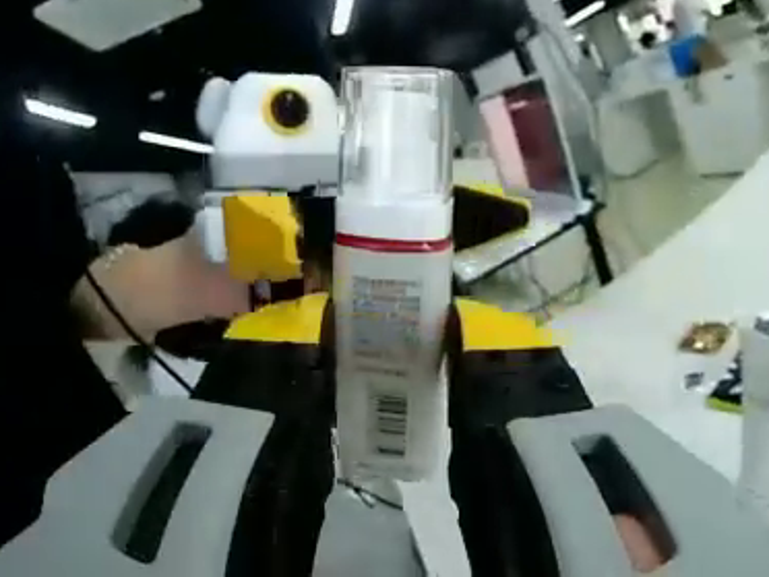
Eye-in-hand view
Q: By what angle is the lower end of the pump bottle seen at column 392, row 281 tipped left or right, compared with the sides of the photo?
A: Left by 3 degrees
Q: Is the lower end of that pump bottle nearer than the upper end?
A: No
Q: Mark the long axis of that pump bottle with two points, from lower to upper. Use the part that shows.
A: column 382, row 490 and column 402, row 66
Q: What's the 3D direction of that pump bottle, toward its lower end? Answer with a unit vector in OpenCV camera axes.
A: (-0.04, 0.96, 0.27)
